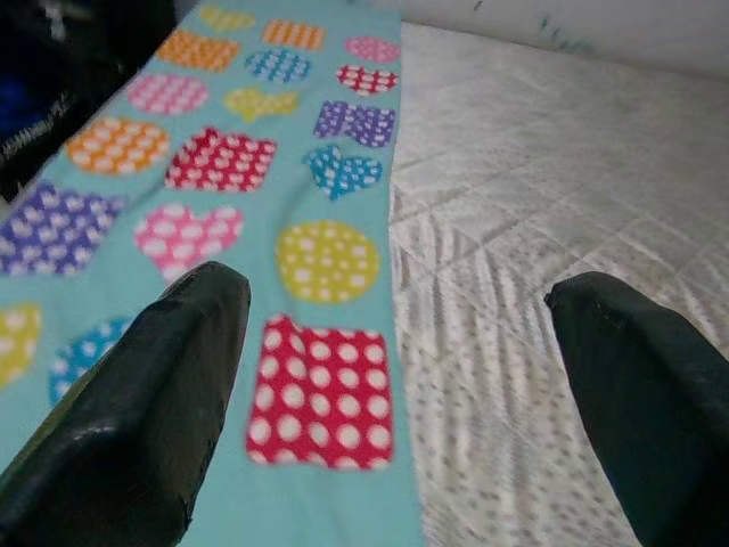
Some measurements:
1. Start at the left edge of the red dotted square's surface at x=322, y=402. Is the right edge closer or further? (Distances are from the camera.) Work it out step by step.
Normal (right, down, forward): (0.20, -0.67, -0.71)
Result: Further.
